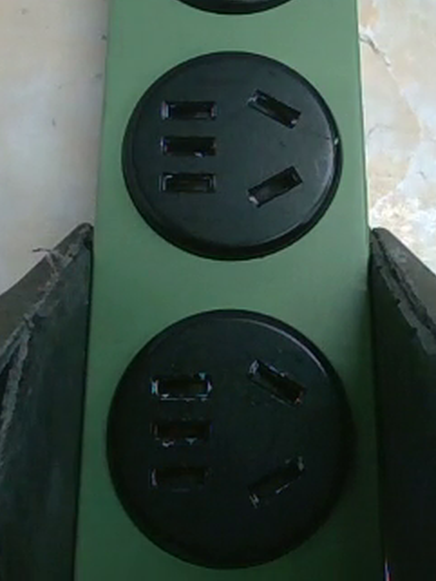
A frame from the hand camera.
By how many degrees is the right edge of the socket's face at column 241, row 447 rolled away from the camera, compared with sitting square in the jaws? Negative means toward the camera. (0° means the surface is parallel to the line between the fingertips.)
1
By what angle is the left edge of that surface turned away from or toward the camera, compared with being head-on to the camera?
1° toward.
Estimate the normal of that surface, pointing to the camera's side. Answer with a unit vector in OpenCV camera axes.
[0.00, -0.15, -0.99]
